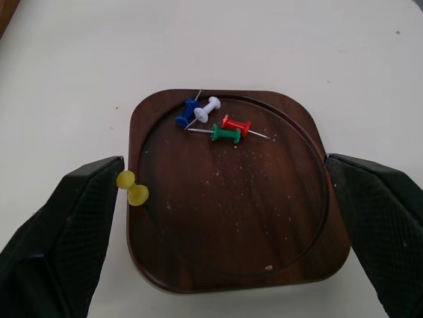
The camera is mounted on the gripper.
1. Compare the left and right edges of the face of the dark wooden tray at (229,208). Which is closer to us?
Left.
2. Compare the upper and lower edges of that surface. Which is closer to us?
Lower.
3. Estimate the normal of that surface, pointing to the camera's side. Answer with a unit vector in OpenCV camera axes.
[0.21, -0.47, -0.85]
